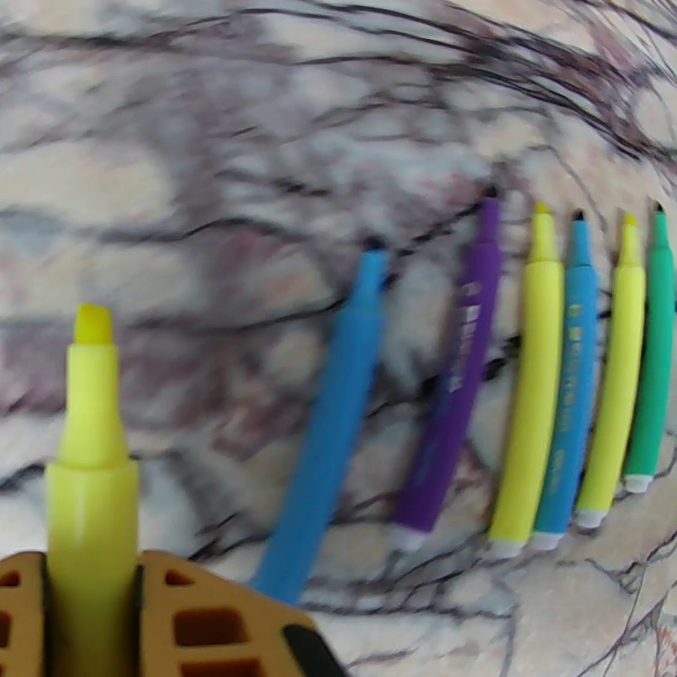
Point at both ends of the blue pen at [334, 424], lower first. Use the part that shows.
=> [272, 598] and [374, 240]
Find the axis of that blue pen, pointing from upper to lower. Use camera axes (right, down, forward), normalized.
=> [-0.21, 0.95, -0.24]
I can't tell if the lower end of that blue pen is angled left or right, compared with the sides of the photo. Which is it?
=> left
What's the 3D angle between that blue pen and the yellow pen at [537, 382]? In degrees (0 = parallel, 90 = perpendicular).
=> 4°
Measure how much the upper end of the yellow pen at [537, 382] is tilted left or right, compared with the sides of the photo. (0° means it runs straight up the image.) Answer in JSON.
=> {"direction": "right", "degrees": 6}
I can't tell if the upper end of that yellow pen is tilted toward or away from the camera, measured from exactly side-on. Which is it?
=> away
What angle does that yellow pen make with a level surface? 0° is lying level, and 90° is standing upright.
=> 1°
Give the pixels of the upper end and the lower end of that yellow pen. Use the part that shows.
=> [539, 203] and [502, 557]
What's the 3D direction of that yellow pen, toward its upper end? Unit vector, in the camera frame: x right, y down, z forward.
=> [0.15, -0.96, 0.23]
